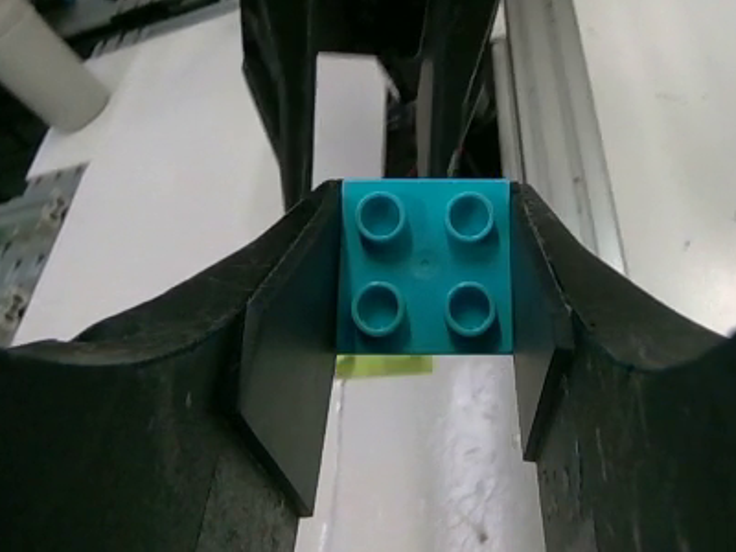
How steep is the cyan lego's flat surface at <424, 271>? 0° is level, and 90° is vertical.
32 deg

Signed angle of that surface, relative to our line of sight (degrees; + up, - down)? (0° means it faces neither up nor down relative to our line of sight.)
4

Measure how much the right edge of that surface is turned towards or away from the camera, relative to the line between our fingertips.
towards by 3 deg

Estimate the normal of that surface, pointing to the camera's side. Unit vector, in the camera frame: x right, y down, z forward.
(-0.17, -0.06, -0.98)

